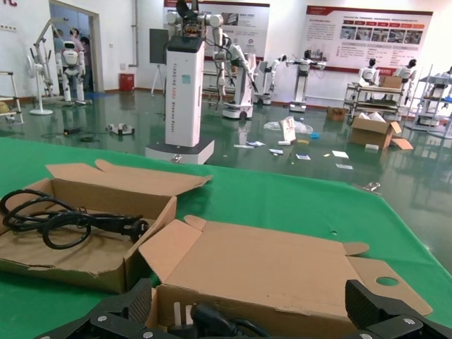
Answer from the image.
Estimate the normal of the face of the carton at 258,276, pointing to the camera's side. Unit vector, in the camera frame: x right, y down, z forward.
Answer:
x=0.14, y=-0.98, z=-0.15
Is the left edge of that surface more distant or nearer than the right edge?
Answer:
nearer
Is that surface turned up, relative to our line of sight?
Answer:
yes
